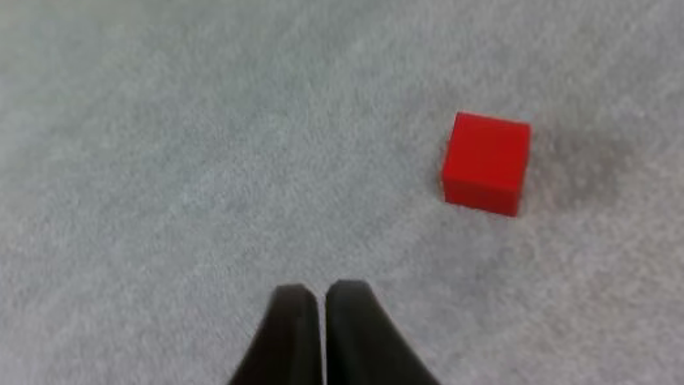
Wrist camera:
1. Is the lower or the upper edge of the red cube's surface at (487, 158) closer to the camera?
lower
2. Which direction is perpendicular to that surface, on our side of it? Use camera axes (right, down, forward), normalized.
x=-0.25, y=-0.28, z=-0.93
